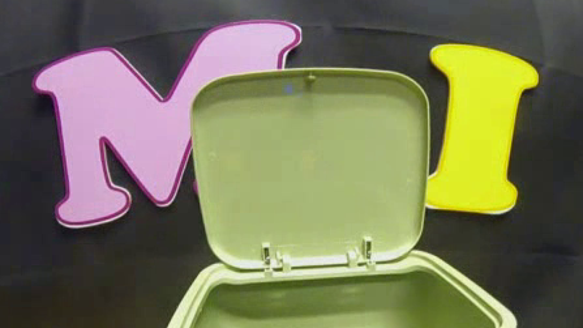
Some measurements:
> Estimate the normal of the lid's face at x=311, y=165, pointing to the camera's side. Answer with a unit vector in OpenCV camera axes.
[0.03, 0.08, -1.00]
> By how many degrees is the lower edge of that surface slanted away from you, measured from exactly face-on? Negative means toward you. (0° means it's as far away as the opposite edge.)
5
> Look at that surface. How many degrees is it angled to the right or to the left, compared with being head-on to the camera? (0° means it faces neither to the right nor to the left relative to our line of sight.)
4° right
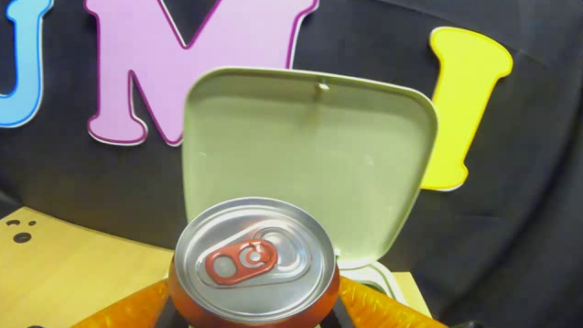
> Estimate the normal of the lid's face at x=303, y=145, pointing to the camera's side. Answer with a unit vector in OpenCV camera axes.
[-0.02, 0.43, -0.90]
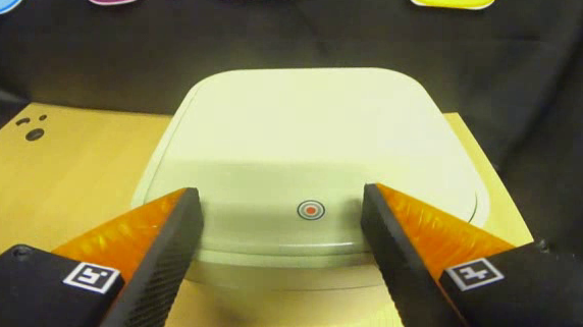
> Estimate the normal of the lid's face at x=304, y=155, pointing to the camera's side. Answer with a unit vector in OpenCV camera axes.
[-0.02, -0.66, -0.75]
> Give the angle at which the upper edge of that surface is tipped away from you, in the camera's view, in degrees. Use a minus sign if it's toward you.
43
